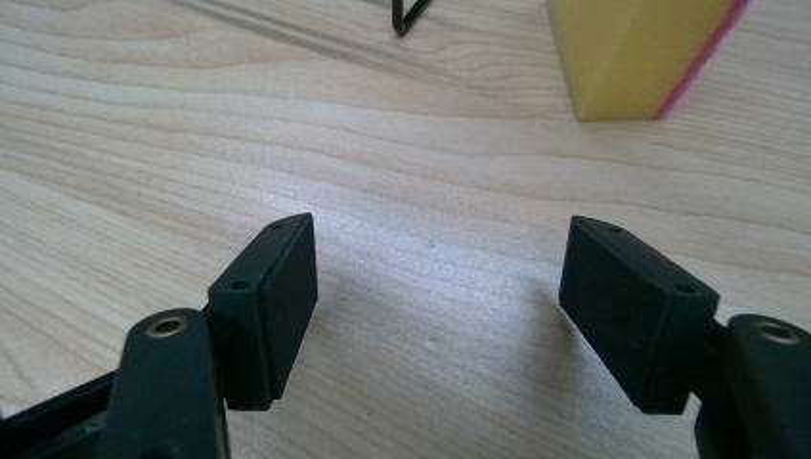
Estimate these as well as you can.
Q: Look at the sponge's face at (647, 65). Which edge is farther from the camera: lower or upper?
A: Lower
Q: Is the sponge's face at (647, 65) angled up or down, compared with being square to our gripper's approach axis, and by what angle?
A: 45 deg down
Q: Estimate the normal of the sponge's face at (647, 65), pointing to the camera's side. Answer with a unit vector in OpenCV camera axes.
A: x=0.00, y=0.88, z=-0.47
